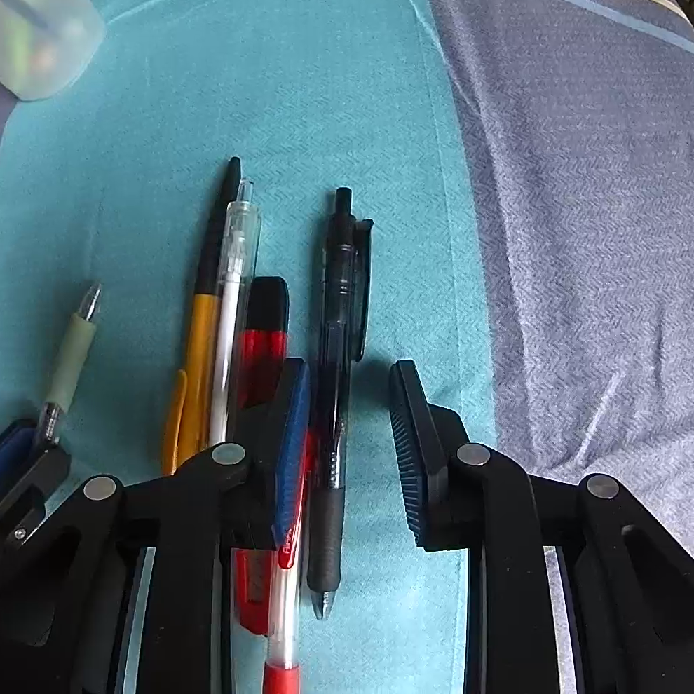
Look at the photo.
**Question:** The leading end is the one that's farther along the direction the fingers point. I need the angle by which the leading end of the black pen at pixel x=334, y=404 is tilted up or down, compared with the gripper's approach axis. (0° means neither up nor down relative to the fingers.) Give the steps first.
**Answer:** Ends: upper x=352, y=187; lower x=317, y=617
Axis, lower to upper (right, down, forward): (0.08, -0.99, 0.12)
Fingers: (0.00, -0.44, 0.90)
Result: up by 57°

